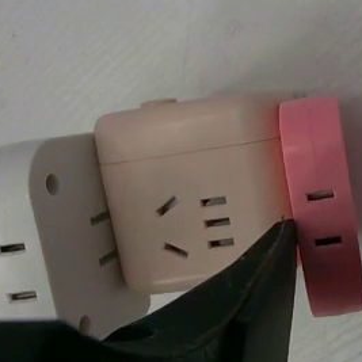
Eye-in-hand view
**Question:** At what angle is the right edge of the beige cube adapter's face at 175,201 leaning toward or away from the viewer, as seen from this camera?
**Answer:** 26 degrees toward the viewer

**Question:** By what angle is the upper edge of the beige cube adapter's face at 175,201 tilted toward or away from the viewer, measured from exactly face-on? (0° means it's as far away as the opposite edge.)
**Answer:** 15 degrees toward the viewer

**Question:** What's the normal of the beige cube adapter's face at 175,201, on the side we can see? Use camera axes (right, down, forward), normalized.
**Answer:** x=-0.42, y=0.20, z=-0.88

